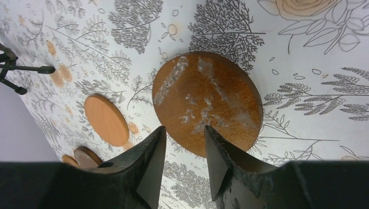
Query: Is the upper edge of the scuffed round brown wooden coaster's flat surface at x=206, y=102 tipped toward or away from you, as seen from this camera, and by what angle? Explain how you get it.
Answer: Normal (right, down, forward): [-0.50, 0.46, -0.74]
Result: Toward by 29°.
